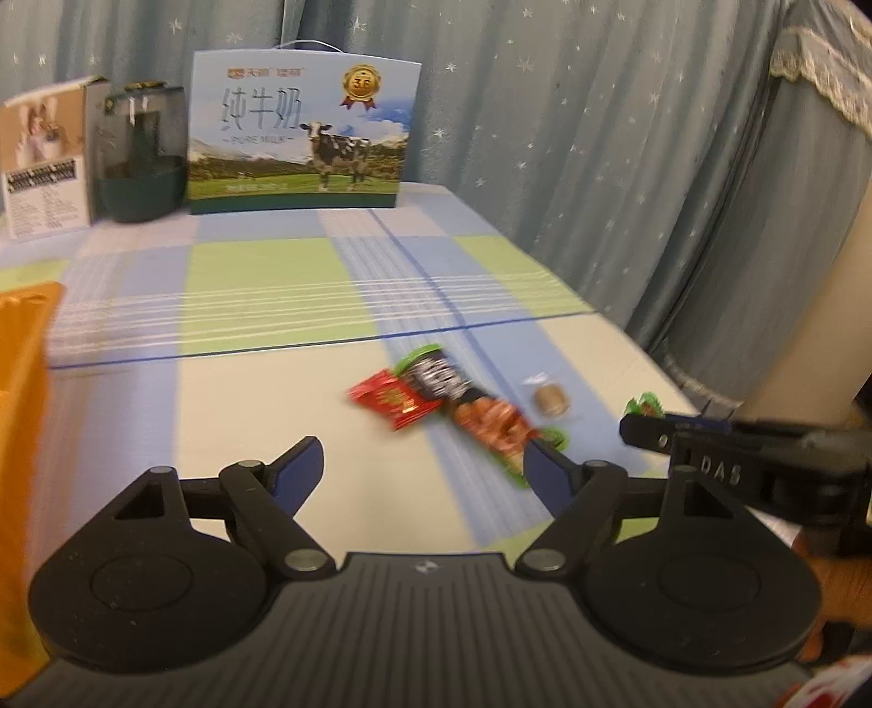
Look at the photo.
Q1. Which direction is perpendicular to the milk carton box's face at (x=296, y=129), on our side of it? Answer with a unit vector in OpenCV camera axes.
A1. [0.41, 0.60, -0.69]

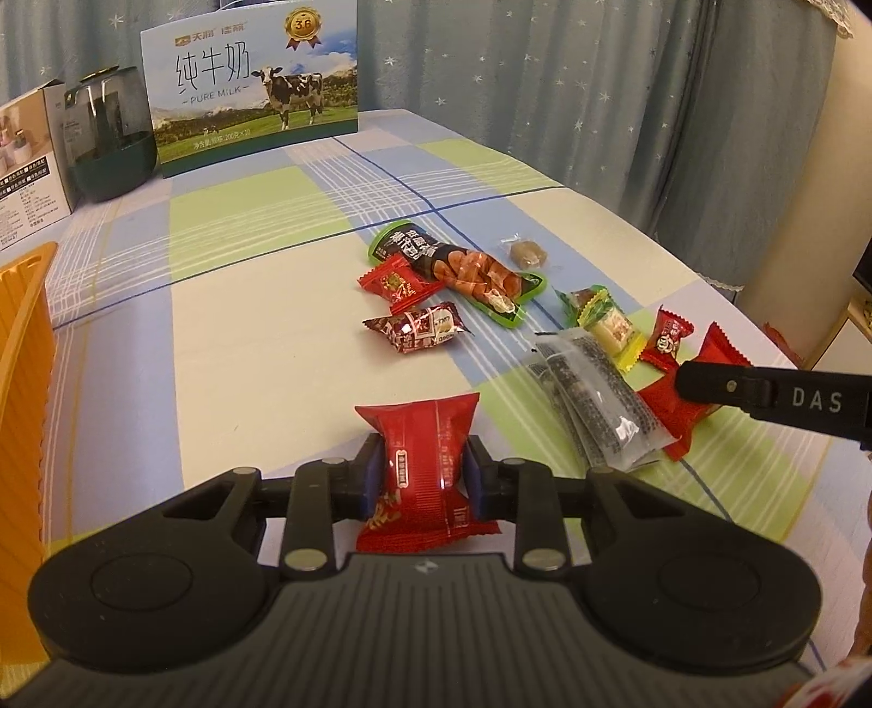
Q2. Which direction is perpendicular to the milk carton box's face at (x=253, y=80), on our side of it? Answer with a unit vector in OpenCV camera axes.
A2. [0.50, 0.61, -0.61]

